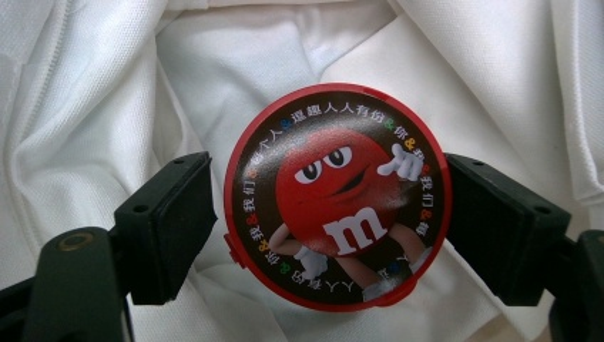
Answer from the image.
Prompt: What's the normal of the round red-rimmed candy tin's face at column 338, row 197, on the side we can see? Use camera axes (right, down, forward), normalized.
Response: (0.01, 0.00, -1.00)

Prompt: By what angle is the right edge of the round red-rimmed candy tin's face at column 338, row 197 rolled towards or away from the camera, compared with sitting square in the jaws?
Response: Away by 1°.

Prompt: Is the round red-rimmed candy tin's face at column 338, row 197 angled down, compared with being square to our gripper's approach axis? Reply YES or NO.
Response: NO

